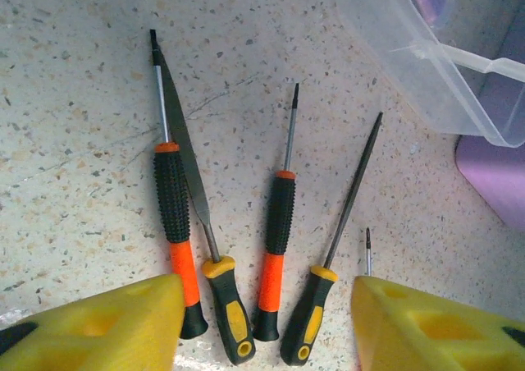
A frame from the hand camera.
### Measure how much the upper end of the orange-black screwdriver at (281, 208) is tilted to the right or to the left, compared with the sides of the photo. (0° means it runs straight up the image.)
7 deg right

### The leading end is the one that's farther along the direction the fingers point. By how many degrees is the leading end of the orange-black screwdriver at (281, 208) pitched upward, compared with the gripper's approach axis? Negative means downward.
62

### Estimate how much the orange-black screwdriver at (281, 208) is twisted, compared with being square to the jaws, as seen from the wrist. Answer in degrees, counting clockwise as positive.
8

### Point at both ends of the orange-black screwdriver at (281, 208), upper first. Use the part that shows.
(297, 84) and (263, 341)

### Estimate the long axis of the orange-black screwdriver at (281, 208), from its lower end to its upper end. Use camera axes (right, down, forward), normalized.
[0.13, -0.99, -0.01]

